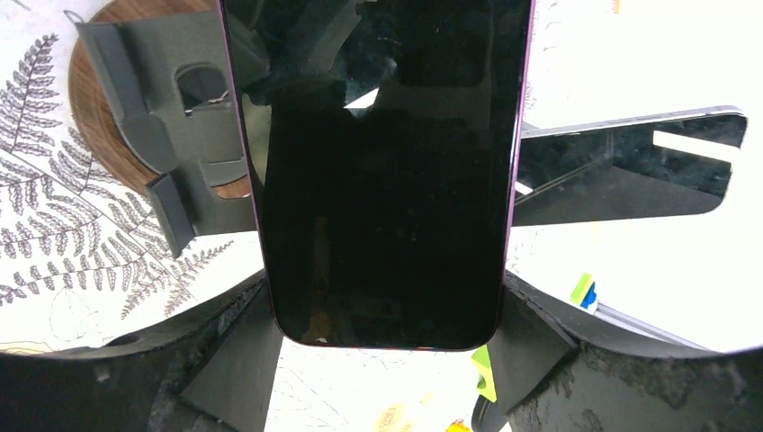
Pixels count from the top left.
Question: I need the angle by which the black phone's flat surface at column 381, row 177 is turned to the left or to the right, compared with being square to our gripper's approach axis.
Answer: 2 degrees left

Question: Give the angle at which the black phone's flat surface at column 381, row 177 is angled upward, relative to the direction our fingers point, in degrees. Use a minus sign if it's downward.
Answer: 26

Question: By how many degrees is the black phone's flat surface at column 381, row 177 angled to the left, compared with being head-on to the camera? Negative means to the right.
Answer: 3

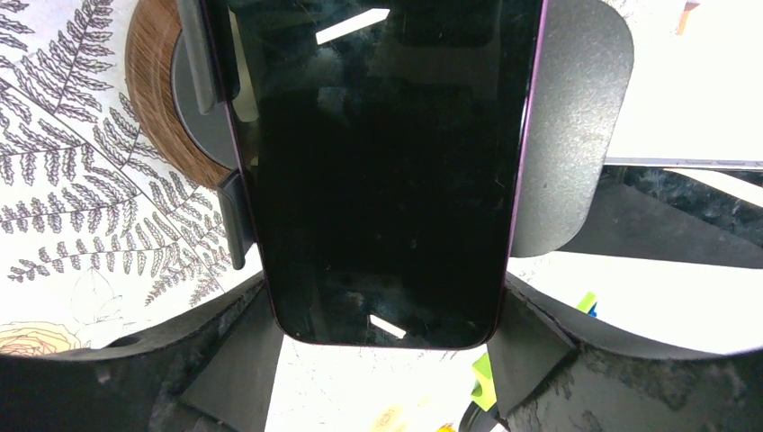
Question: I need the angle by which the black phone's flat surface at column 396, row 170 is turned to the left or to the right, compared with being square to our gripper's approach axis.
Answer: 3 degrees left

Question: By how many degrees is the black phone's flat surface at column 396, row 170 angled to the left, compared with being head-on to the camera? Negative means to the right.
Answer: 2

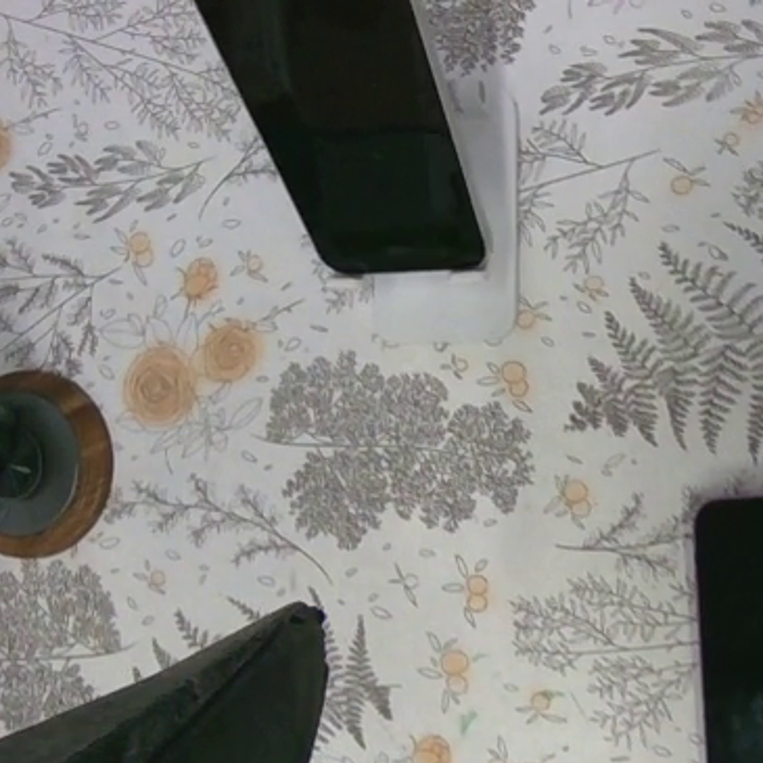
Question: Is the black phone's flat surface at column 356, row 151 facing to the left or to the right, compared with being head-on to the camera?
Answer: left

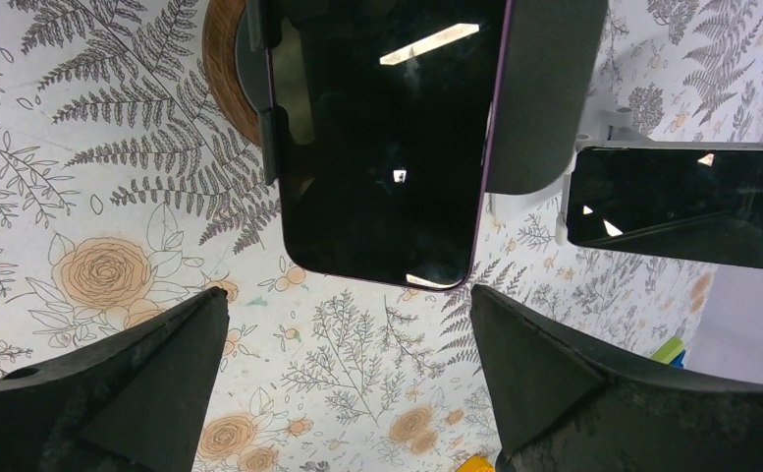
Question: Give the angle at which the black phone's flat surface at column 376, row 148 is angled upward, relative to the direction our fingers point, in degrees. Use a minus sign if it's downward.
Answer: 22

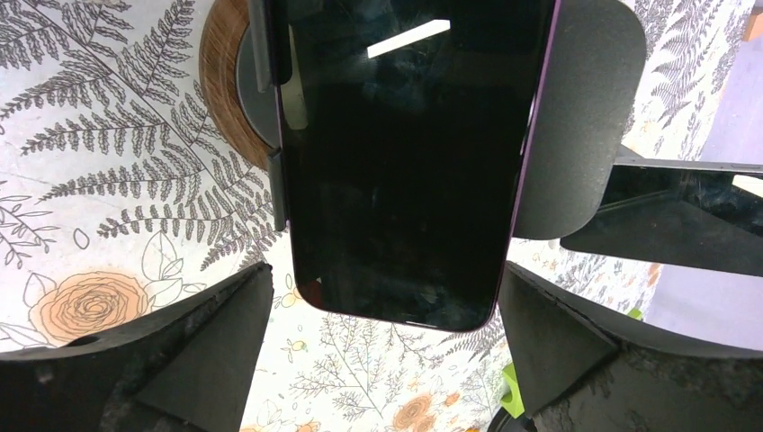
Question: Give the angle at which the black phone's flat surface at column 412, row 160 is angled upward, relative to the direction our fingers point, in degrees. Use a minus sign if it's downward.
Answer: 22

